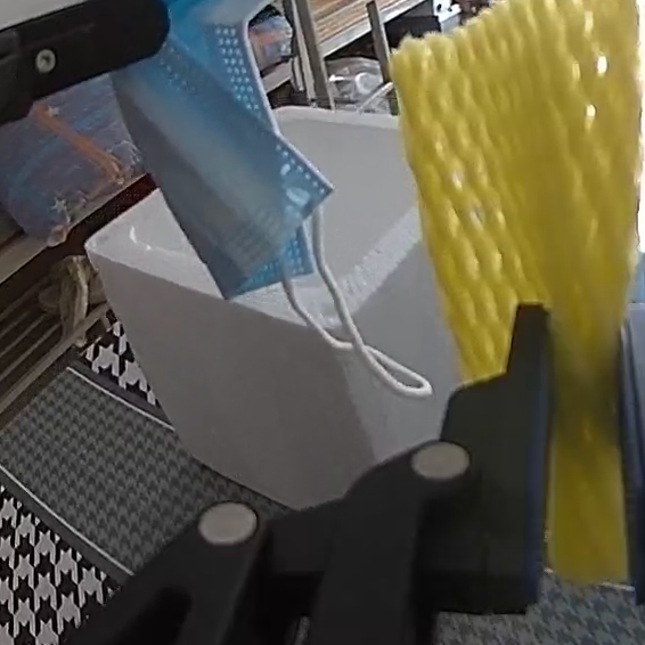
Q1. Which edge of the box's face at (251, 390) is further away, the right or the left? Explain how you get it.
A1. Normal (right, down, forward): (-0.56, 0.61, -0.56)
Result: the left edge

